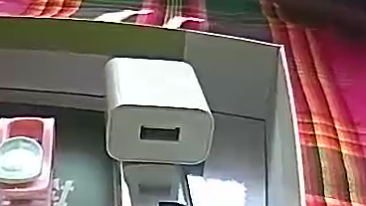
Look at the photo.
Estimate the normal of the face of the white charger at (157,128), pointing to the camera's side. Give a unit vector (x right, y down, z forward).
[0.15, 0.39, -0.91]

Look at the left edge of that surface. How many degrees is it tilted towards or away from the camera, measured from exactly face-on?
towards by 7 deg

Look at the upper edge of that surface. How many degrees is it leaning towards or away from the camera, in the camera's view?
towards by 25 deg

